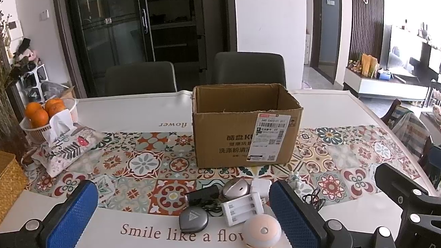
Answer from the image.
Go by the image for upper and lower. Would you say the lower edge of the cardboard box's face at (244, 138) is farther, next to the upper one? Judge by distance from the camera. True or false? true
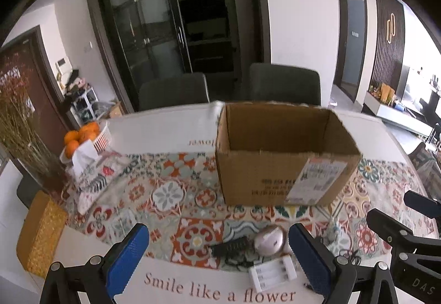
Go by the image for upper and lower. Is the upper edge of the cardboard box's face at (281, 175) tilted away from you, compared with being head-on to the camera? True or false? false
